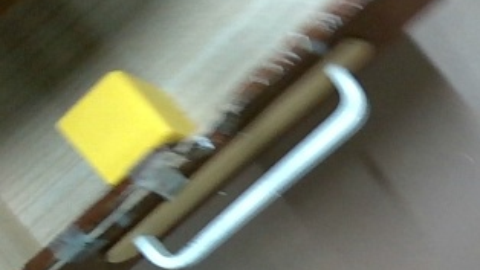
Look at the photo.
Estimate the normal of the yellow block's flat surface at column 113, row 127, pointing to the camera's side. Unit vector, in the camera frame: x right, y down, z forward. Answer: [-0.43, -0.18, -0.89]
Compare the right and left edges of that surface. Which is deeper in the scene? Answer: Left
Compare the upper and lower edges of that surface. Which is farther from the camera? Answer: Upper
